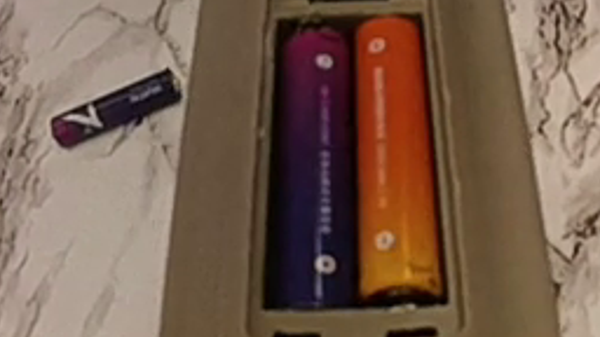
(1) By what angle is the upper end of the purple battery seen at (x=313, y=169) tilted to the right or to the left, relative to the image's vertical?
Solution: Right by 1°.
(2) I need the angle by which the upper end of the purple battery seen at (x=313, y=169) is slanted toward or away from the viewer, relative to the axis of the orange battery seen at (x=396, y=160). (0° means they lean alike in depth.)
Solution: Toward by 1°.
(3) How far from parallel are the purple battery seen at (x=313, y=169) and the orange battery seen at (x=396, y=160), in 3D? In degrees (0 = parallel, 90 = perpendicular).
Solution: 1°.
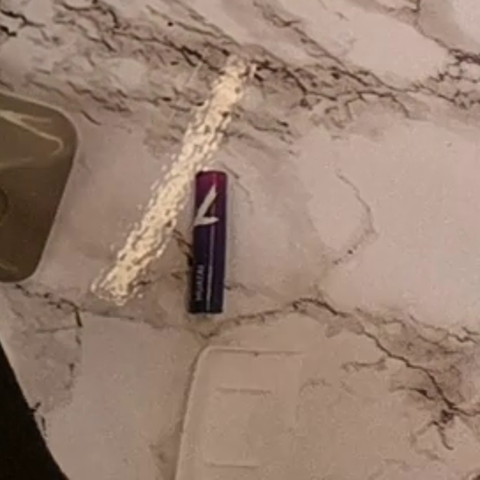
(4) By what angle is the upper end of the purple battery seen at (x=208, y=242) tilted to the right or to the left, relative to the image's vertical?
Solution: Right by 1°.
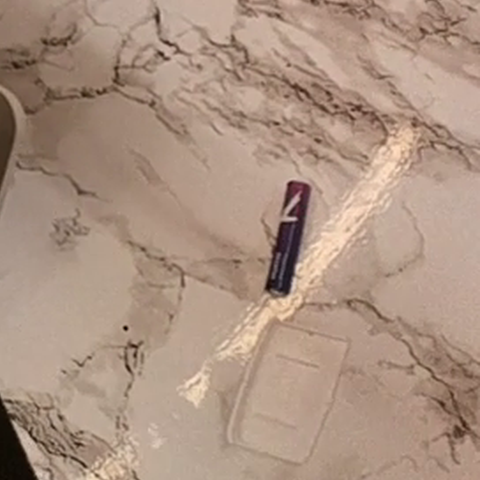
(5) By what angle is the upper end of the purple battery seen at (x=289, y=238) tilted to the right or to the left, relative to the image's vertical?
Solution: Right by 12°.
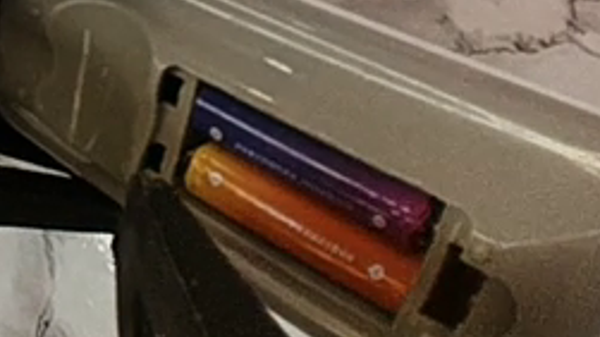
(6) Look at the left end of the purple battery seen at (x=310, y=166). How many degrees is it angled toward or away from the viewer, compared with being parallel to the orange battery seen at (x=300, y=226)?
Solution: 0°.
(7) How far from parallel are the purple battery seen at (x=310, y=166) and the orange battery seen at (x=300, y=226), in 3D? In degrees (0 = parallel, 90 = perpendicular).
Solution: 1°.
